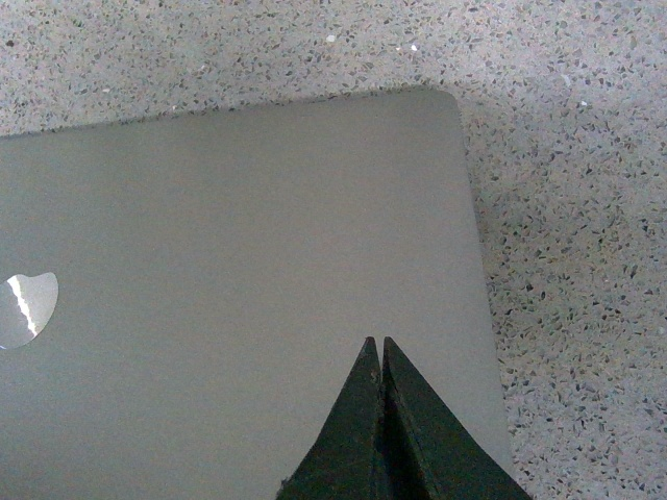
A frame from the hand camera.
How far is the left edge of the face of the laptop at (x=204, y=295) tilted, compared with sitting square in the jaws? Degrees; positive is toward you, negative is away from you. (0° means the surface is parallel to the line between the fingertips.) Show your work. Normal (right, down, forward): x=-0.18, y=-0.16, z=-0.97
Line between the fingertips: x=1.00, y=0.02, z=0.00
Result: -11
